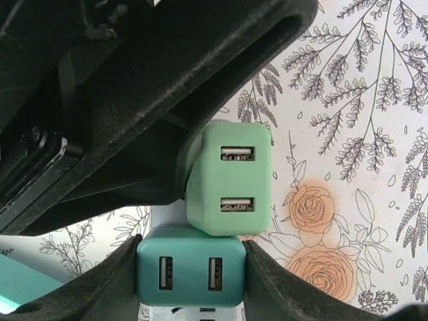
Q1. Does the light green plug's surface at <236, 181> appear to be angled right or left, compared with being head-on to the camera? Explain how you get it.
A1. Normal (right, down, forward): (0.15, -0.10, -0.98)
Result: Right.

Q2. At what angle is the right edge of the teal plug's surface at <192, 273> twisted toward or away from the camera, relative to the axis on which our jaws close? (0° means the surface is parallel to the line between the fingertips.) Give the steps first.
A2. Normal (right, down, forward): (0.06, -0.08, -0.99)
Line between the fingertips: (1.00, 0.01, 0.05)
Result: 1° away.

